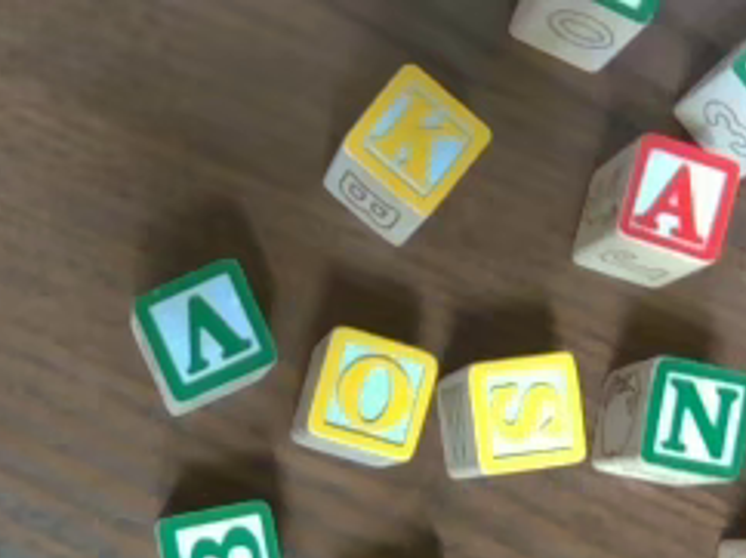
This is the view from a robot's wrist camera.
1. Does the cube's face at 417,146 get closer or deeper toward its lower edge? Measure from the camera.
Closer.
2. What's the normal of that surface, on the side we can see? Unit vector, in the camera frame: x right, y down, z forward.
[0.21, -0.22, -0.95]
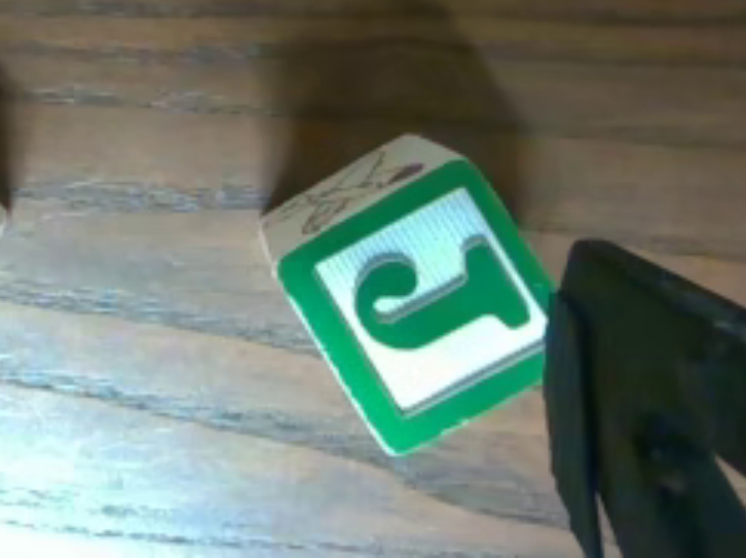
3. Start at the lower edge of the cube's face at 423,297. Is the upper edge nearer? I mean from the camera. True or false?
True.
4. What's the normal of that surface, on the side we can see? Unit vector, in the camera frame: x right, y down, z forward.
[0.16, 0.22, -0.96]
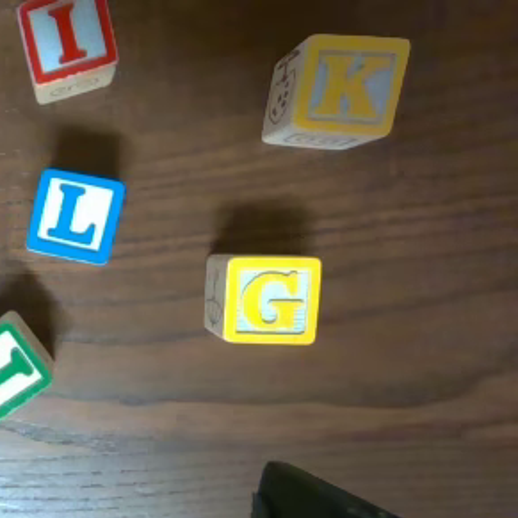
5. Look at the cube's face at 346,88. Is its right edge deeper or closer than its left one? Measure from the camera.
Deeper.
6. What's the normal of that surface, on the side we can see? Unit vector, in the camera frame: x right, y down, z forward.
[0.32, 0.06, -0.95]
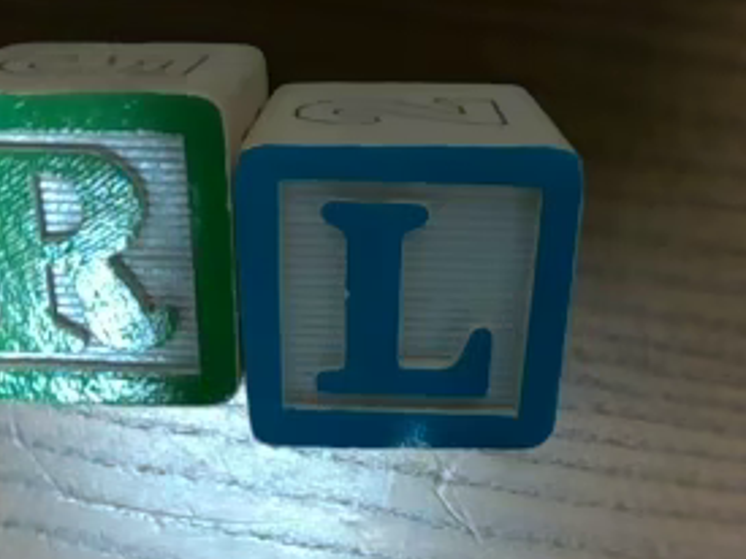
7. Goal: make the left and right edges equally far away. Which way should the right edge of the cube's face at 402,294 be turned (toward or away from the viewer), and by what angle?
Turn it toward the viewer by 2 deg.
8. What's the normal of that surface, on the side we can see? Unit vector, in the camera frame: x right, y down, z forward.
[0.00, 0.35, -0.94]
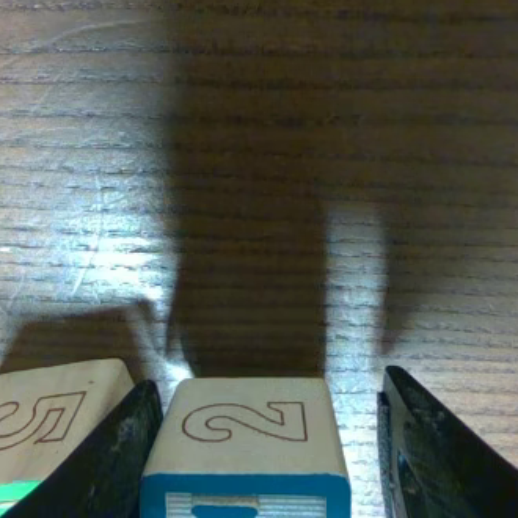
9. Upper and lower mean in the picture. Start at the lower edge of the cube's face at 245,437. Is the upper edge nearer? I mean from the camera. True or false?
False.
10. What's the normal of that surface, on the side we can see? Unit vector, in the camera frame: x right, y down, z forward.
[-0.03, -0.95, -0.30]
